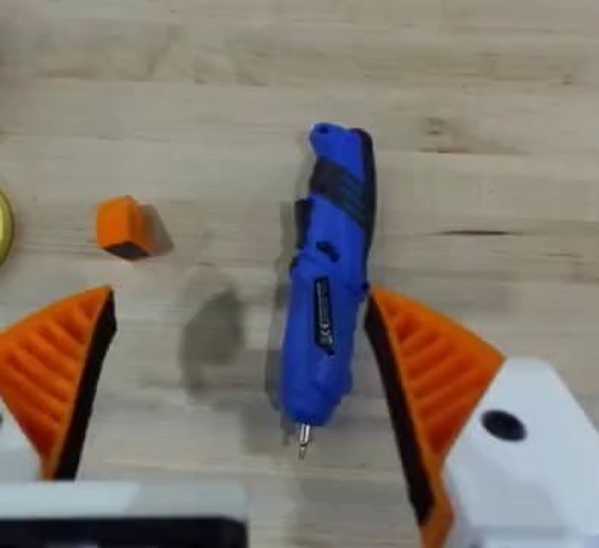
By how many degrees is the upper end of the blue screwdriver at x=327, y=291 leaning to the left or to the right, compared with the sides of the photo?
Right by 9°.

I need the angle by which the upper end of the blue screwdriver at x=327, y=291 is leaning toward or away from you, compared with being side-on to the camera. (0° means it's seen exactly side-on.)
Away by 5°.

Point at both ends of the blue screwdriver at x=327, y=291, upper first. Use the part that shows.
x=354, y=126 and x=301, y=457

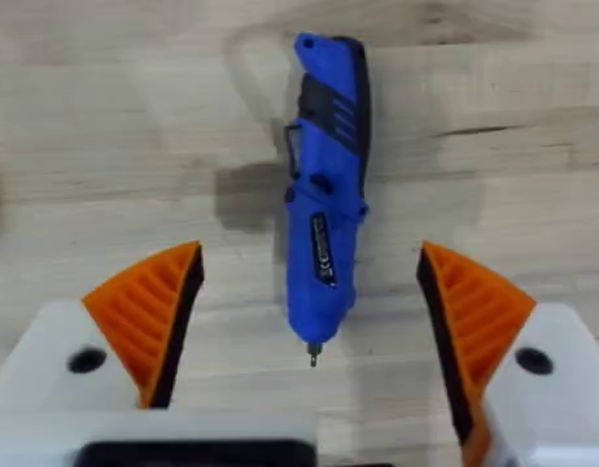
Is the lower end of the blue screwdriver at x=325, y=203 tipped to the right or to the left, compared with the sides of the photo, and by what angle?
Left by 3°.

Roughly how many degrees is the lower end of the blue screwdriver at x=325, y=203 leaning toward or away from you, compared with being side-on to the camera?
Away by 12°.

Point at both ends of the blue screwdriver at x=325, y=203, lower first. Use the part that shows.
x=316, y=366 and x=334, y=34

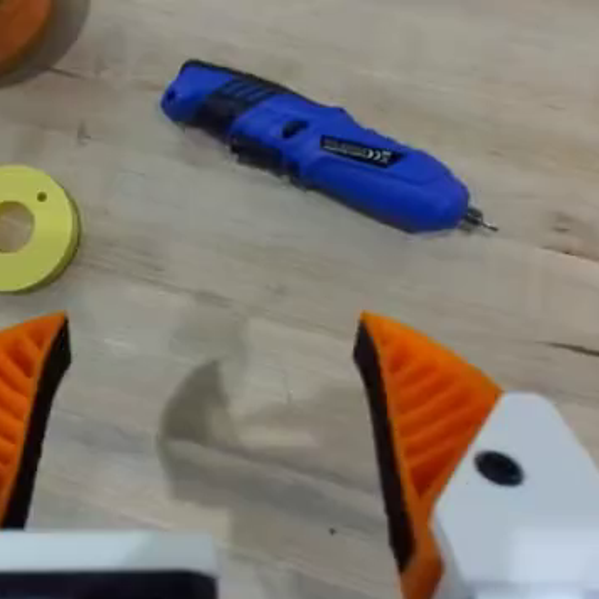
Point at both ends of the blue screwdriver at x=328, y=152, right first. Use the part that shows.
x=495, y=229 and x=170, y=79

